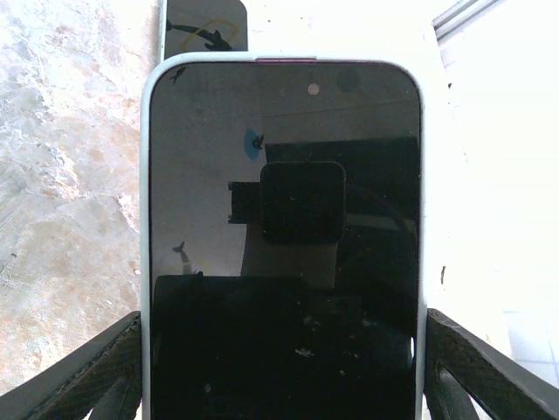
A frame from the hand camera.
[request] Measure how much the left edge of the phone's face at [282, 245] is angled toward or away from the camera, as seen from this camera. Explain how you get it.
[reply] Normal (right, down, forward): (0.02, 0.02, -1.00)
Result: 1 degree toward
